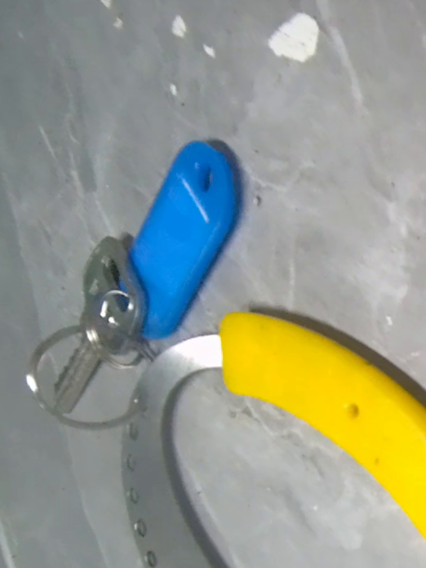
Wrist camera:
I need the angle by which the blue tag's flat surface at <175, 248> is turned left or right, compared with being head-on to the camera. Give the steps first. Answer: Normal (right, down, forward): x=-0.84, y=-0.05, z=-0.54
Result: left by 60°
